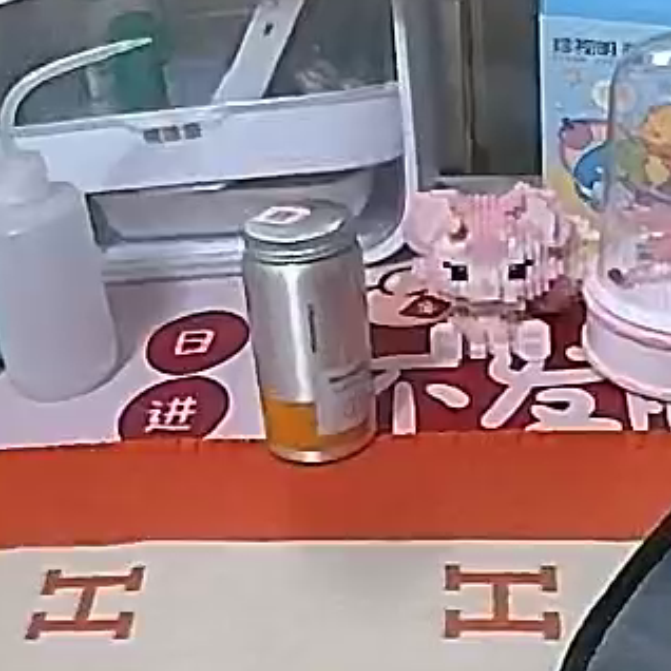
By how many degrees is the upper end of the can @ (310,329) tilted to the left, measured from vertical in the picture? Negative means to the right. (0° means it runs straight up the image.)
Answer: 8
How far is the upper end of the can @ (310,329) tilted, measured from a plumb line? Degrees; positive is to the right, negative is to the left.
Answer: 0
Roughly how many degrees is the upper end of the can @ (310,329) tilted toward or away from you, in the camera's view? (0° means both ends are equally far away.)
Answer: toward by 21 degrees
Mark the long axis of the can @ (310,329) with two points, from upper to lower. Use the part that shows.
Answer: (291,198) and (330,461)
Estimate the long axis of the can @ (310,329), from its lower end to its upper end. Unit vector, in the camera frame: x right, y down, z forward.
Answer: x=-0.13, y=-0.92, z=-0.37
